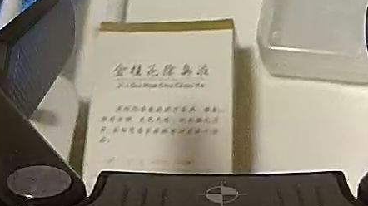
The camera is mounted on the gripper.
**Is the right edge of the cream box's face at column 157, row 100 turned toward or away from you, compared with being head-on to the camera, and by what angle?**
12° toward

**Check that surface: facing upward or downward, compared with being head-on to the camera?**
up

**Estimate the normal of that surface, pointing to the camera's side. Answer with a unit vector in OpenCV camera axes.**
(-0.17, -0.32, -0.93)

